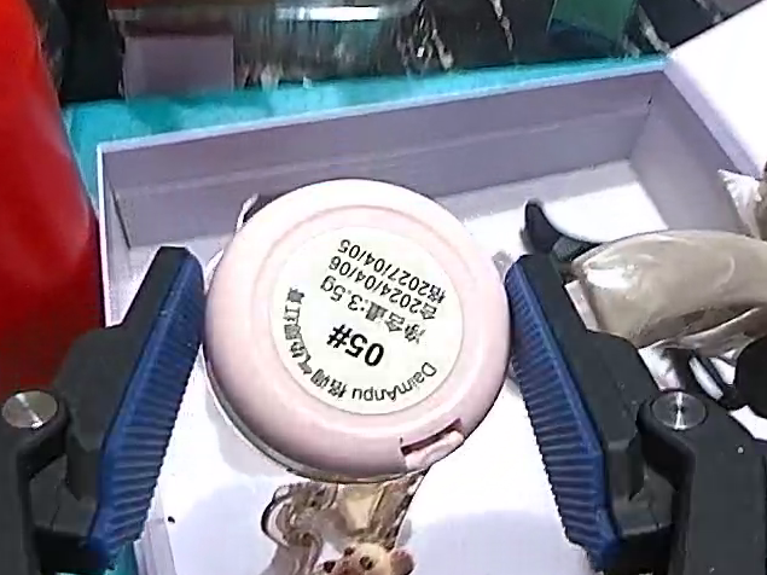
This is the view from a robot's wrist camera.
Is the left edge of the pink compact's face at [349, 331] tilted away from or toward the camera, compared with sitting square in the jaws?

toward

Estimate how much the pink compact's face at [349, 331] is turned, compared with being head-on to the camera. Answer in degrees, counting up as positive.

16

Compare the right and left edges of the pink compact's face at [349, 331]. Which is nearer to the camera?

left

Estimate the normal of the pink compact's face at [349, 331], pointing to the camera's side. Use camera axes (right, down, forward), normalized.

[0.22, -0.33, -0.92]

